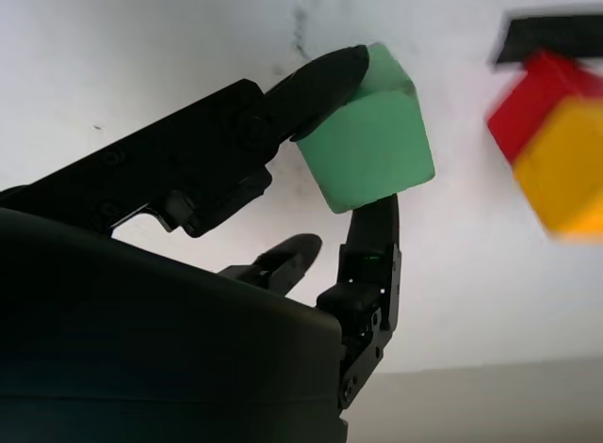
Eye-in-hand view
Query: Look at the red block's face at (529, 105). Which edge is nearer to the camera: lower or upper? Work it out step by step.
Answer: Normal (right, down, forward): x=-0.97, y=-0.21, z=-0.14
Result: lower
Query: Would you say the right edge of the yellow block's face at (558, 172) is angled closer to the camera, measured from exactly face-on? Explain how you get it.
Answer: Normal (right, down, forward): x=-0.99, y=-0.05, z=-0.13
Result: yep
